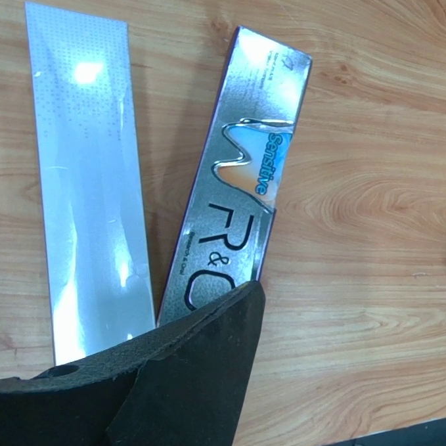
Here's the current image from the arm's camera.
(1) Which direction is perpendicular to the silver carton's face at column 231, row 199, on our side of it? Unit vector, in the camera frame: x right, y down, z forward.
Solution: x=0.16, y=-0.13, z=-0.98
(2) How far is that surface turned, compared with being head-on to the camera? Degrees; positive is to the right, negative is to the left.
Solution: 10
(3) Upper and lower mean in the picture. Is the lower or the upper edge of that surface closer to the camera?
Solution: The lower edge.
